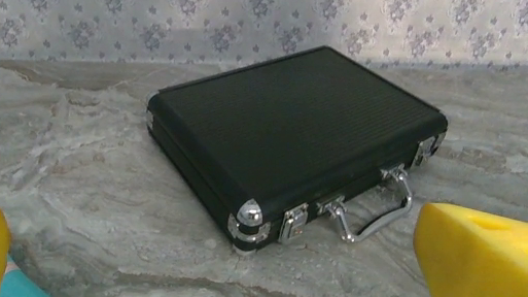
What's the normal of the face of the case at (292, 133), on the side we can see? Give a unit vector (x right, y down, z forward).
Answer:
[0.14, -0.74, -0.66]
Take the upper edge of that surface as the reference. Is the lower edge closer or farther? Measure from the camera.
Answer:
Closer
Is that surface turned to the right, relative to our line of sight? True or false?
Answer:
True
